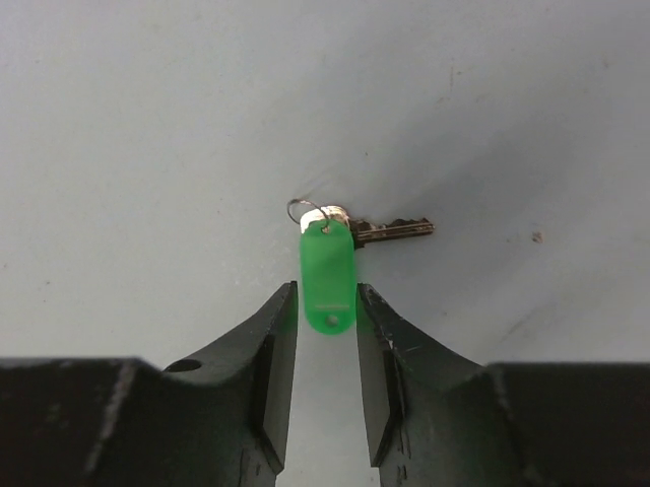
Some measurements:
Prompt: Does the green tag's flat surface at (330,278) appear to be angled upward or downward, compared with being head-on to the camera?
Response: down

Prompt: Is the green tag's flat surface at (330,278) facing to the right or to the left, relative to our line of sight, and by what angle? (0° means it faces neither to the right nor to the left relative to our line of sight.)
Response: 5 degrees left

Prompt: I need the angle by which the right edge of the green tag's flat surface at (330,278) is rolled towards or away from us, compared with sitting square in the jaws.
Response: 5 degrees towards

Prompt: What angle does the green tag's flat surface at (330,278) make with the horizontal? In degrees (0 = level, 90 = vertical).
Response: 2 degrees

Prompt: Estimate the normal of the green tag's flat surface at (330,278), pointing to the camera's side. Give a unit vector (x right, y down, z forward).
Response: [-0.11, 0.08, -0.99]

